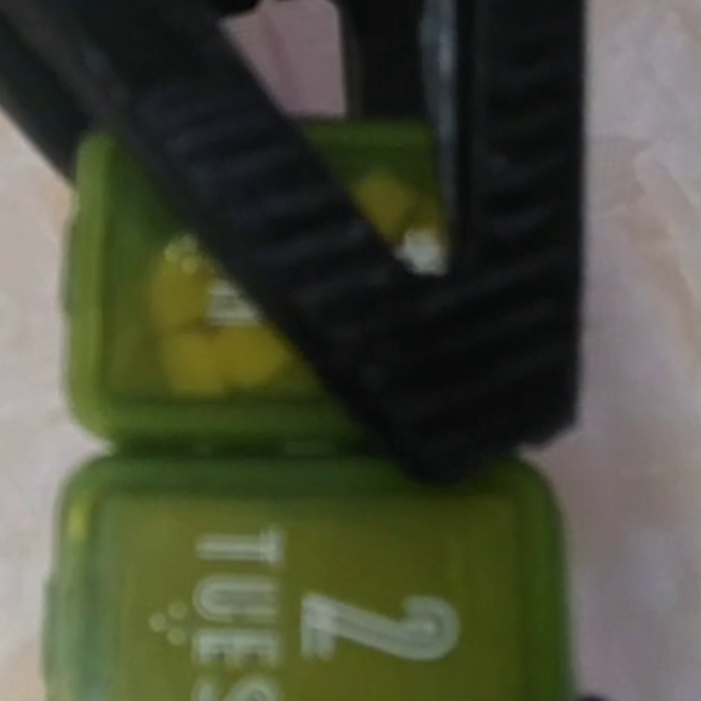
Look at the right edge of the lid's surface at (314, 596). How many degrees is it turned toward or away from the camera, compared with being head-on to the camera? Away by 4 degrees.
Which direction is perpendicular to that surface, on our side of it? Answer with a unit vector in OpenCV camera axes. [0.11, -0.29, -0.95]
